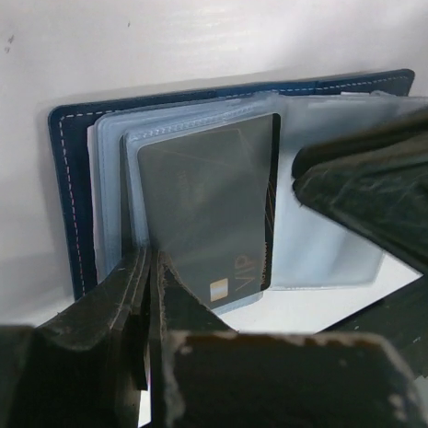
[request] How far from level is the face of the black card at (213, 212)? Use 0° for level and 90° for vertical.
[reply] 3 degrees.
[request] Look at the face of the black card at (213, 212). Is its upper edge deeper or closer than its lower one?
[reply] Closer.
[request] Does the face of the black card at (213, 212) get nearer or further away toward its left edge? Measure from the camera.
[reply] Nearer.
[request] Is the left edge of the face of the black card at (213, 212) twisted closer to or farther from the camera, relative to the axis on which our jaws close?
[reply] Closer to the camera.
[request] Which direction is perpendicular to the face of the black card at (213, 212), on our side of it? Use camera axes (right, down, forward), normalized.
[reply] x=0.51, y=0.38, z=-0.77
